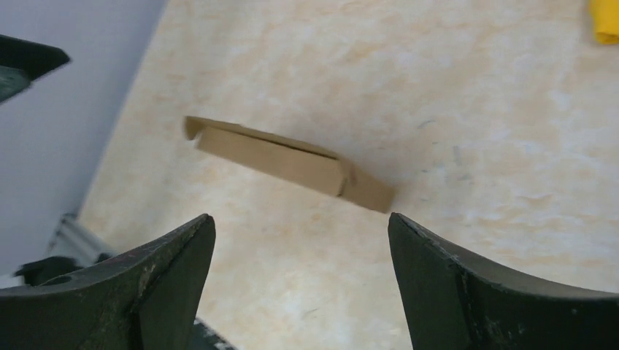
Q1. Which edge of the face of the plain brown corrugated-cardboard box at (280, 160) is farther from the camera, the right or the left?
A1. left

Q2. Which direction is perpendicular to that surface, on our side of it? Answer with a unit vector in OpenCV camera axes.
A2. x=-0.53, y=-0.06, z=-0.84

